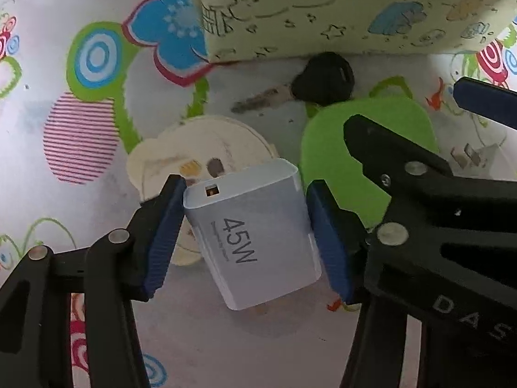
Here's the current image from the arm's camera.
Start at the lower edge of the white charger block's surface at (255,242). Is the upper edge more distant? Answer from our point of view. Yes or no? No
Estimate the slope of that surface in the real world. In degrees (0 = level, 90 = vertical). 18°
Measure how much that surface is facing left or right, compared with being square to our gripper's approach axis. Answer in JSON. {"direction": "right", "degrees": 9}
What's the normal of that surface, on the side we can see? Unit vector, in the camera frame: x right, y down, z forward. (0.20, 0.28, -0.94)
